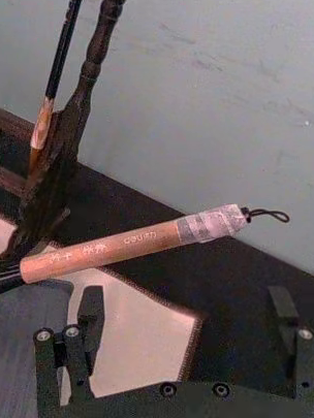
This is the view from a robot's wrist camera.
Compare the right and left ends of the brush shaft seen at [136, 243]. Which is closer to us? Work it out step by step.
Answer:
Ends: left [20, 272]; right [245, 216]
Axis, right to left (right, down, forward): [-0.96, 0.24, 0.11]
Result: the right end
